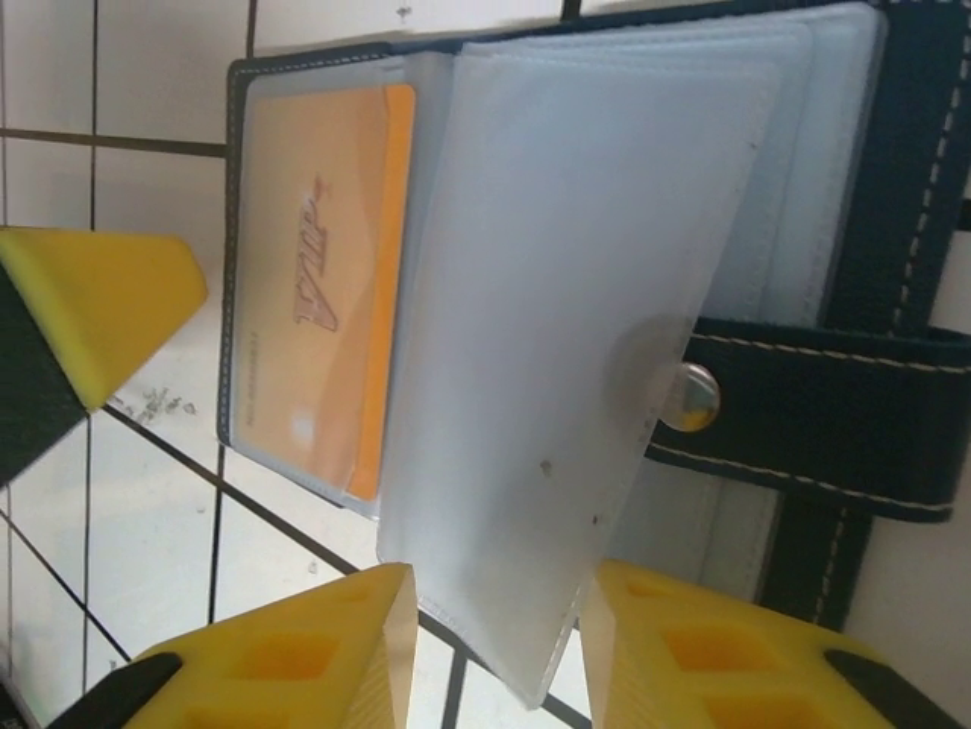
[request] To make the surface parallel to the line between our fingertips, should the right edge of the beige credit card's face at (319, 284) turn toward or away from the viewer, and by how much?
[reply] turn it away from the viewer by 36°
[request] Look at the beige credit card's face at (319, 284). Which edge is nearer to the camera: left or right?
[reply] the right edge
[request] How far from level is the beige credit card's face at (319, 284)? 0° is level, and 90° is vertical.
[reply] 1°
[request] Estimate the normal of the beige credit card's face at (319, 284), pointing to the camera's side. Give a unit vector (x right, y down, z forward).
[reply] [-0.60, 0.07, -0.80]
